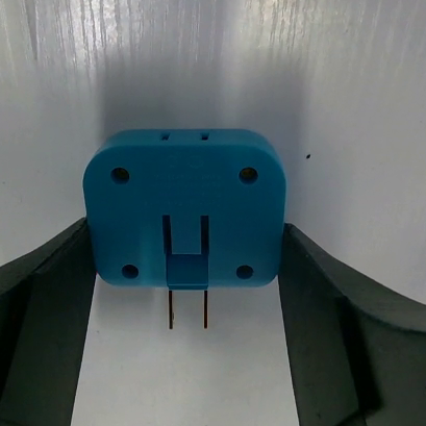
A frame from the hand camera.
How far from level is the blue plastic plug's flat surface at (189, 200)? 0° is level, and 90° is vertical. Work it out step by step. Normal (right, down, forward): [-0.01, 0.45, -0.89]
Up: [0.01, 0.46, -0.89]
Result: 1 deg
